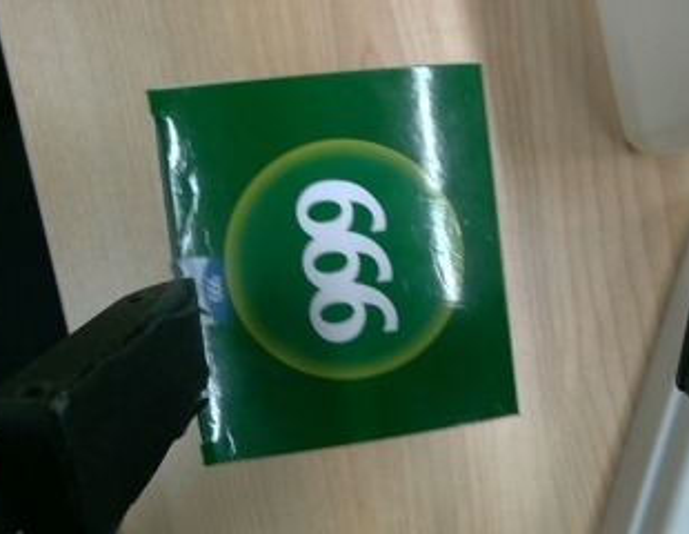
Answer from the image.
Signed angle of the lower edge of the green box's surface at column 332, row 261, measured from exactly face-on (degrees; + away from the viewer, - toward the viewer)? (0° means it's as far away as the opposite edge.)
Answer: 2
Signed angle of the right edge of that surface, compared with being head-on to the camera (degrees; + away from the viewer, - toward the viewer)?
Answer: -2
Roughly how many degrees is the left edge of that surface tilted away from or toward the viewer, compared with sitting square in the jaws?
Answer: 6° toward the viewer
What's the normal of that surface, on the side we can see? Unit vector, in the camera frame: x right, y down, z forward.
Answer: (-0.01, 0.05, -1.00)
